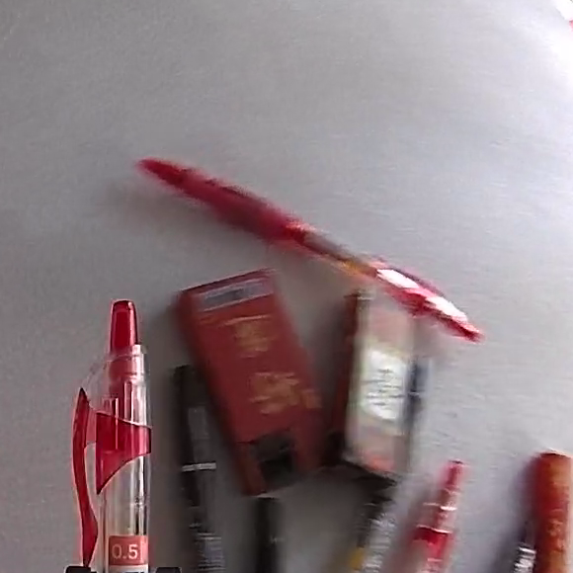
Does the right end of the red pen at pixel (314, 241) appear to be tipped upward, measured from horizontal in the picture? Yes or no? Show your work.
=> Ends: right (481, 335); left (139, 163)
Result: no
